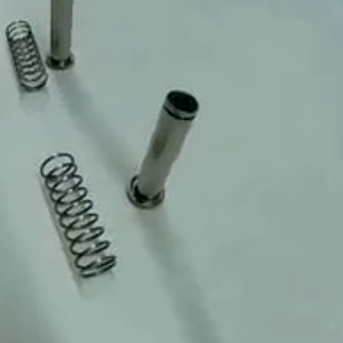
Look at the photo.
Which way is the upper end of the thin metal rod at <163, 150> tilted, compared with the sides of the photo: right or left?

right

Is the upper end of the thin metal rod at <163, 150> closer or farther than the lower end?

closer

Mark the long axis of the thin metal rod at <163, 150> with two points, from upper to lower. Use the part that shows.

<185, 92> and <140, 207>

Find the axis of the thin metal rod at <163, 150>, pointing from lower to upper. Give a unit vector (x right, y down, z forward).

(0.27, -0.56, -0.79)

